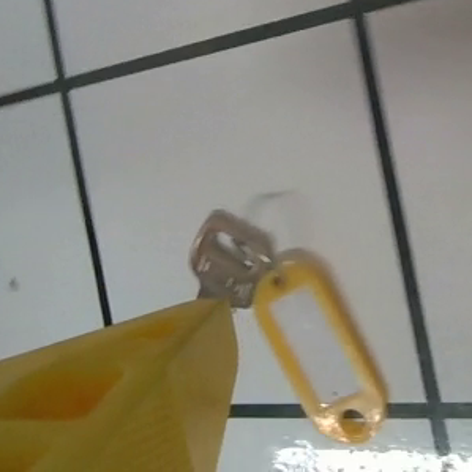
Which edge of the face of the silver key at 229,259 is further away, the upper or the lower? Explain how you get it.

Normal (right, down, forward): x=-0.58, y=0.23, z=-0.78
Result: lower

